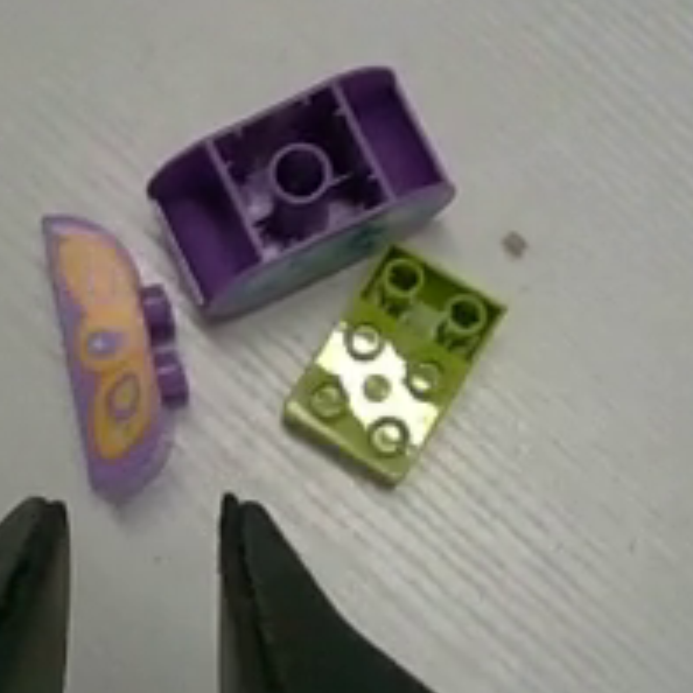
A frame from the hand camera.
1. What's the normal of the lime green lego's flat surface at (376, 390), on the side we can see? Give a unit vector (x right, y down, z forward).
(0.01, -0.13, -0.99)
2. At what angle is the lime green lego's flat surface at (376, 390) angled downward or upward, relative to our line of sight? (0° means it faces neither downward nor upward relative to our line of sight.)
6 degrees up
